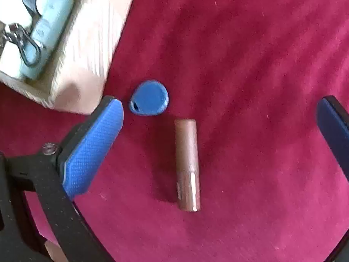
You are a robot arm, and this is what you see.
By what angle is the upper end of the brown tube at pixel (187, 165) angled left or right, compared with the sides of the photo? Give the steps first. Ends: upper (185, 119); lower (189, 211)
Result: Left by 2°
